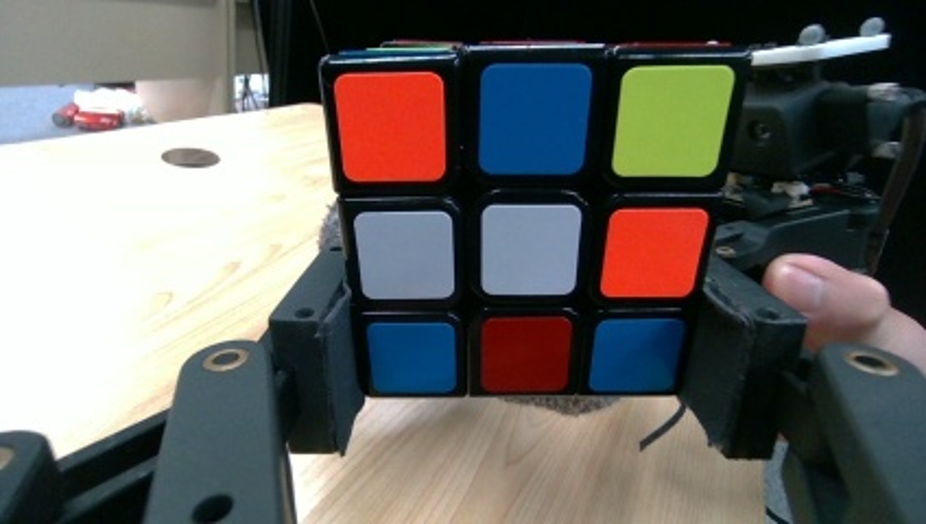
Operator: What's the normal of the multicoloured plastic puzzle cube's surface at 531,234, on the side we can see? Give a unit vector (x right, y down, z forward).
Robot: (-0.02, 0.40, -0.92)
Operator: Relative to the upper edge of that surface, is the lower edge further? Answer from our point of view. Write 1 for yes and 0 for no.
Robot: 1
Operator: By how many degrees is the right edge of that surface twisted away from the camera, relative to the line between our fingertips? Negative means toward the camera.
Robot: -1
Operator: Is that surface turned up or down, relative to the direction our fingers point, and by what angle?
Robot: 5° down
